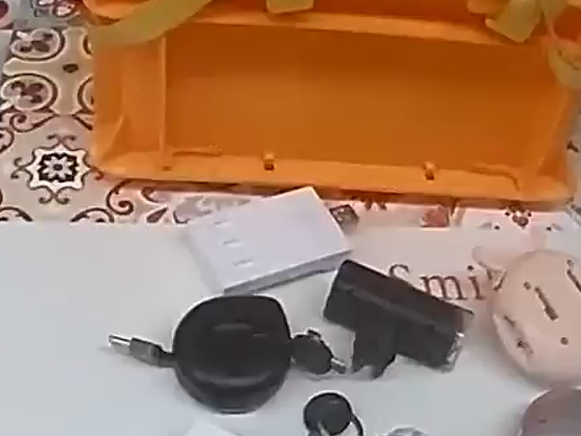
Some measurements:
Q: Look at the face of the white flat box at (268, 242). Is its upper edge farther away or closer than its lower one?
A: Farther away.
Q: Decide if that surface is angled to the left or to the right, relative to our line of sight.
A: Right.
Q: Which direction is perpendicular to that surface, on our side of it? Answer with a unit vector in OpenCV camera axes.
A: [0.13, -0.67, -0.73]
